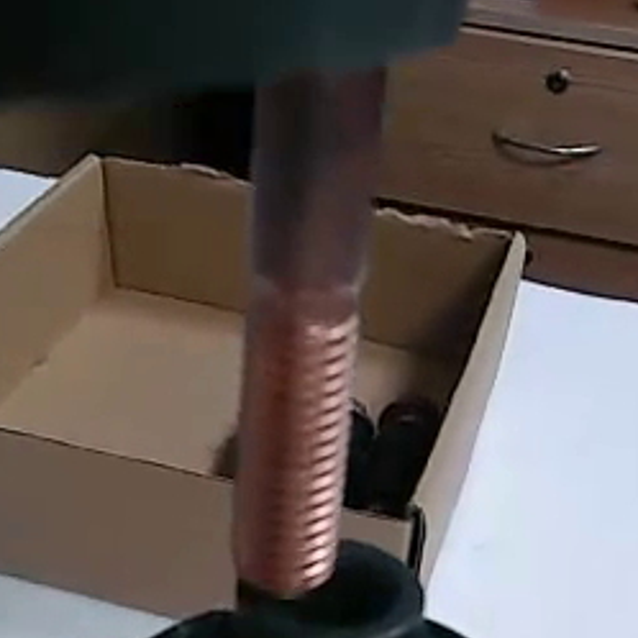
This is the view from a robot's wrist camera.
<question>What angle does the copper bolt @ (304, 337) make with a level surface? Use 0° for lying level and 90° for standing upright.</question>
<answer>82 degrees</answer>
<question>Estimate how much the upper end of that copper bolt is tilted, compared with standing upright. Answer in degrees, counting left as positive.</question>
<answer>-2</answer>
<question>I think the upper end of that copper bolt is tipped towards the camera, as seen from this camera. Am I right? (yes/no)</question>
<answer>yes</answer>
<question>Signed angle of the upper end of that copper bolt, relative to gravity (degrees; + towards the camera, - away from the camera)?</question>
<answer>-7</answer>
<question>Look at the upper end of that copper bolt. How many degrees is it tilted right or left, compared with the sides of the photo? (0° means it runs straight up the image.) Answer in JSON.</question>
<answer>{"direction": "right", "degrees": 5}</answer>
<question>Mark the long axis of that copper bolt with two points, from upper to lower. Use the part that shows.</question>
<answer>(328, 65) and (281, 596)</answer>
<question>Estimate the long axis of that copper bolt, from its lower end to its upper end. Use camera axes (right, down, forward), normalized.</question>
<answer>(0.09, -0.91, -0.42)</answer>
